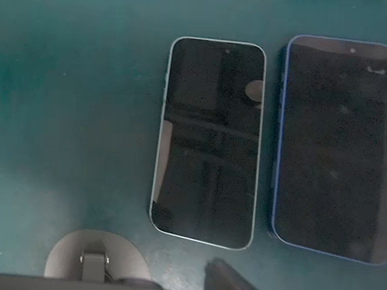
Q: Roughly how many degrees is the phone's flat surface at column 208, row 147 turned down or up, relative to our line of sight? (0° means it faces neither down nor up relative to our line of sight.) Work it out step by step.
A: Normal (right, down, forward): x=0.23, y=-0.11, z=-0.97
Result: Up by 6 degrees.
